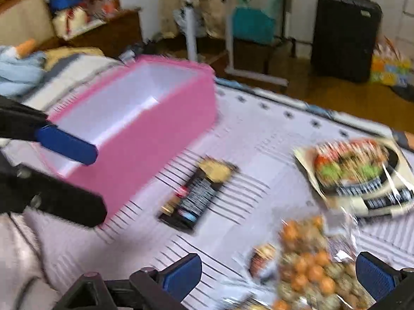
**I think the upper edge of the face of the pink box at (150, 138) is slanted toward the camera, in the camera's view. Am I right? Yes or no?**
yes

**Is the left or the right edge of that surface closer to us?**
the left edge

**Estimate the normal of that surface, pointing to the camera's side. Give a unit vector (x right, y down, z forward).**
x=0.75, y=0.35, z=-0.56

